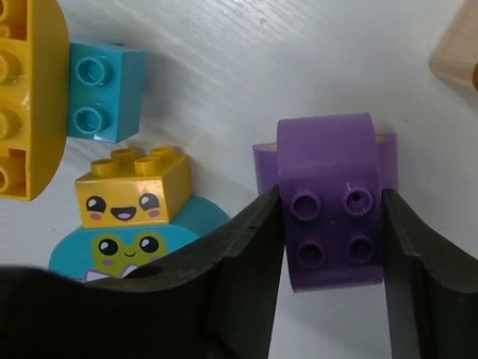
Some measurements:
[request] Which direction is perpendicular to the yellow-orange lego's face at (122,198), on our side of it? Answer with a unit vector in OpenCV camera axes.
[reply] [-0.16, 0.32, -0.93]
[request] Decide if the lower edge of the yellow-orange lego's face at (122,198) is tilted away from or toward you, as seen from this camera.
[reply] Away.
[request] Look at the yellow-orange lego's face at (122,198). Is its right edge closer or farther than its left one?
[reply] Closer.
